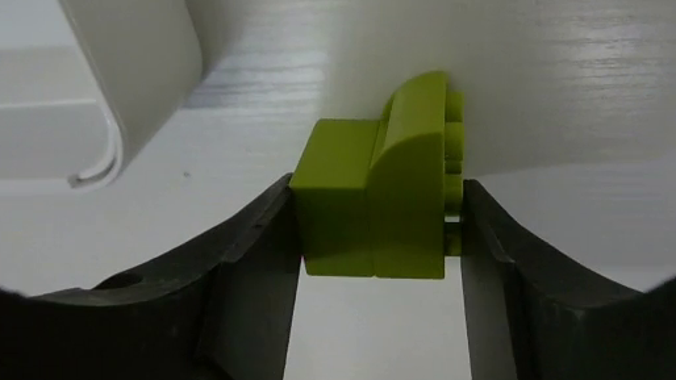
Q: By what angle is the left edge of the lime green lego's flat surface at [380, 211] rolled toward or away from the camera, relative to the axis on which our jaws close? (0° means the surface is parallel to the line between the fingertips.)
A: away by 5°
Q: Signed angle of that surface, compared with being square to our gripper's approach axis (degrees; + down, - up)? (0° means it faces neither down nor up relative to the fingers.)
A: -22
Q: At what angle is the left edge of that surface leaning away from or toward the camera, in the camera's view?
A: away by 9°
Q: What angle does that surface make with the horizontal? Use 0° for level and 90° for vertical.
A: 4°
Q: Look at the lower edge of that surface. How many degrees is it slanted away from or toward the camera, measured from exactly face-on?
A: away by 38°
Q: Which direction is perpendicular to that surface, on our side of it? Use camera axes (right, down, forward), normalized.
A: [-0.20, 0.57, -0.79]
